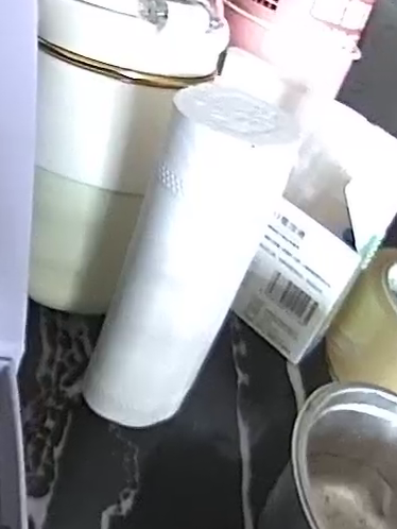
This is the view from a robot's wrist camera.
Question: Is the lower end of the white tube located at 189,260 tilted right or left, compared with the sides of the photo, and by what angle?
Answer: 22° left.

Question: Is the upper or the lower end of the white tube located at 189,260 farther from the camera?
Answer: The lower end.

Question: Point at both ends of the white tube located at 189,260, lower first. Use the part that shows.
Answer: 116,423 and 251,94

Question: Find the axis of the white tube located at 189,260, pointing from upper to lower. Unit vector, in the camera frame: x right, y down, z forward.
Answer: (-0.35, 0.77, 0.53)

